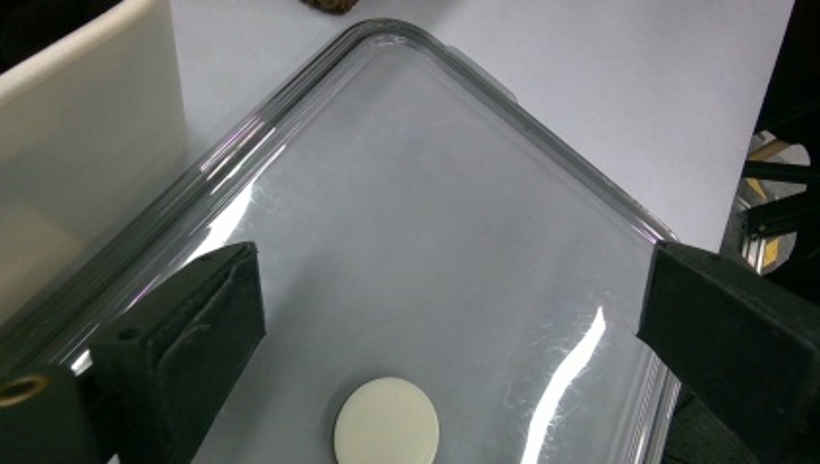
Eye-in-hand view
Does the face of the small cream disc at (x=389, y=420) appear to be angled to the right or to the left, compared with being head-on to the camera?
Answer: to the right
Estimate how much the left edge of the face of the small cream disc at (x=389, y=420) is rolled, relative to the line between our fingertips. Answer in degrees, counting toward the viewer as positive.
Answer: 20
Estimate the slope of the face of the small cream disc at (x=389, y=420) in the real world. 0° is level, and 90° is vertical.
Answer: 0 deg
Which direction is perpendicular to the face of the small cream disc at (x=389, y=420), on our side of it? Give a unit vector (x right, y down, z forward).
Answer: (0.34, -0.30, -0.89)
